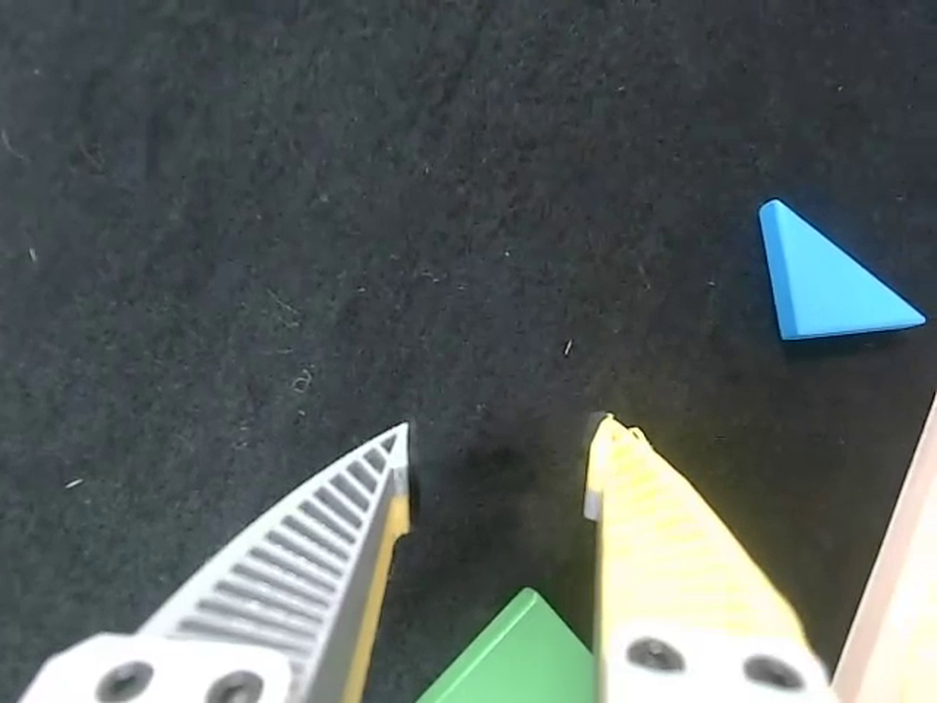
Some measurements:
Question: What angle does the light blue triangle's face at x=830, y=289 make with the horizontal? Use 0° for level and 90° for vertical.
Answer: 2°

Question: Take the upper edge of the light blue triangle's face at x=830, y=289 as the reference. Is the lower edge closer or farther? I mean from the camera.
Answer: closer

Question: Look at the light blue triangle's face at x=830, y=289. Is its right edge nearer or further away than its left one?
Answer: further away

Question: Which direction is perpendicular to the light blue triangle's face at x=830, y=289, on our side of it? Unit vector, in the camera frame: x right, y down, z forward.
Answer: [0.08, -0.09, -0.99]

